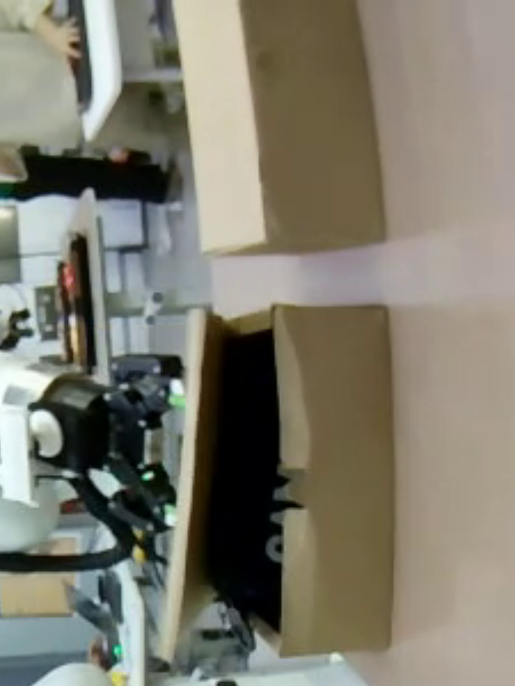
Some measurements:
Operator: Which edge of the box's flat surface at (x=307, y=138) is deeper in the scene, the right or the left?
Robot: right
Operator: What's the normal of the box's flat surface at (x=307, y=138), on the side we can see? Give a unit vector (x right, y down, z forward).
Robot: x=0.29, y=0.06, z=-0.96
